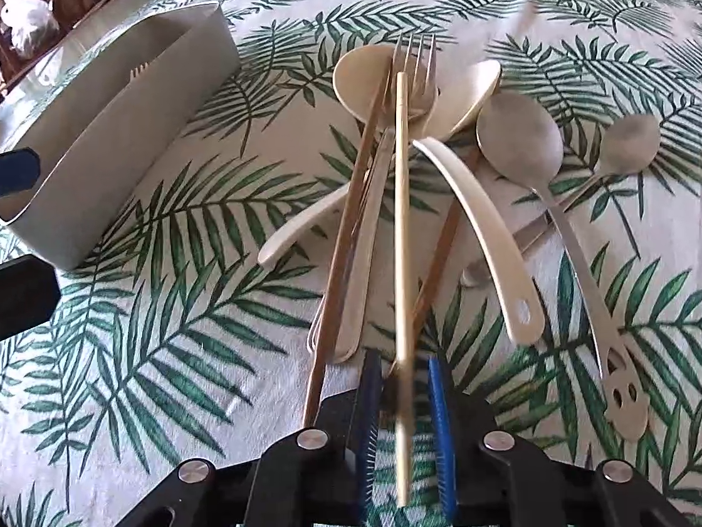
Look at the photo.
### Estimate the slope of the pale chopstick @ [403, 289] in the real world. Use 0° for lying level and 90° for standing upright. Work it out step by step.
Ends: lower [406, 506]; upper [400, 71]
Axis, upper to lower (right, down, forward): (-0.04, 0.91, -0.42)
Up: (-0.19, -0.49, -0.85)
Result: 5 deg.

